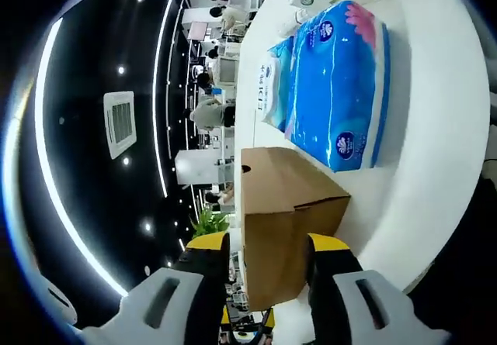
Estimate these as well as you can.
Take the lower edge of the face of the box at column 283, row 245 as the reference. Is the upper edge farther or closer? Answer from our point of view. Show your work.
Normal (right, down, forward): [0.23, 0.42, -0.88]
Result: Closer
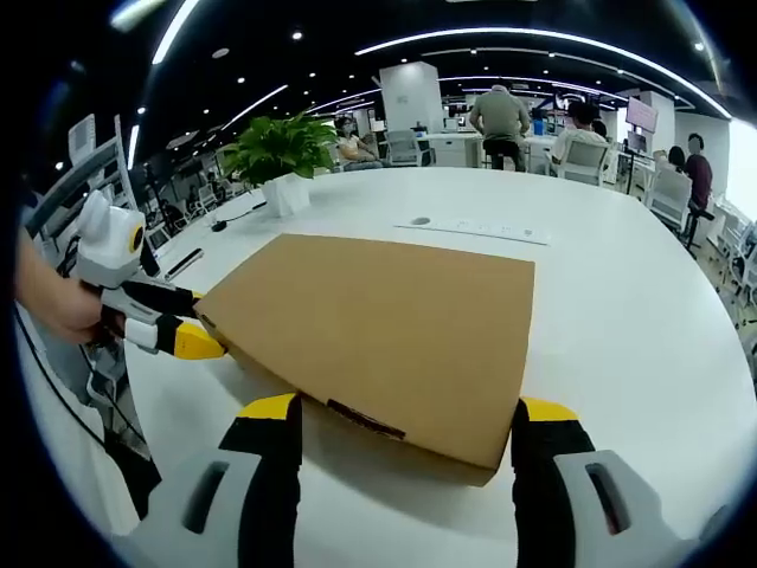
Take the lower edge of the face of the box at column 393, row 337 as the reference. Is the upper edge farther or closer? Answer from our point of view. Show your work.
Normal (right, down, forward): [-0.18, -0.77, -0.61]
Result: Farther
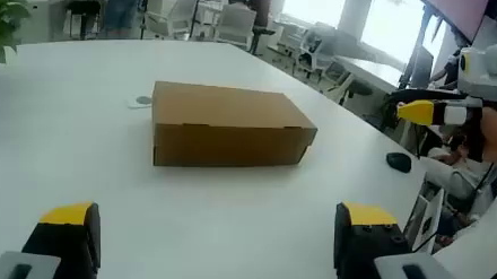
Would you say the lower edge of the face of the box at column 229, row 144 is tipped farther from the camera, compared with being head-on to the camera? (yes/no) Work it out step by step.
Normal (right, down, forward): [0.32, 0.62, -0.71]
Result: Yes
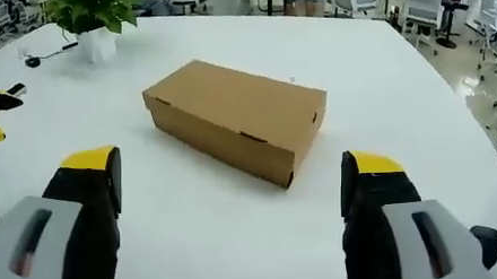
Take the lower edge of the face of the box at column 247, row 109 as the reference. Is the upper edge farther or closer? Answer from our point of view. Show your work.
Normal (right, down, forward): [-0.02, -0.71, -0.71]
Result: Farther
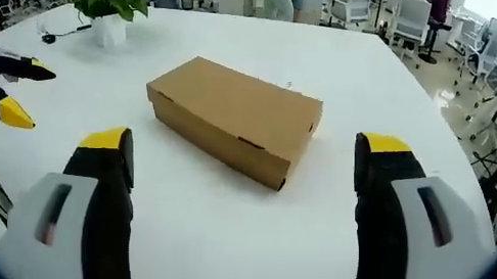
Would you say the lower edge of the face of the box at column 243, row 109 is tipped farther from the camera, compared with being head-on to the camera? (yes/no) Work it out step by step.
Normal (right, down, forward): [0.07, -0.66, -0.74]
Result: No
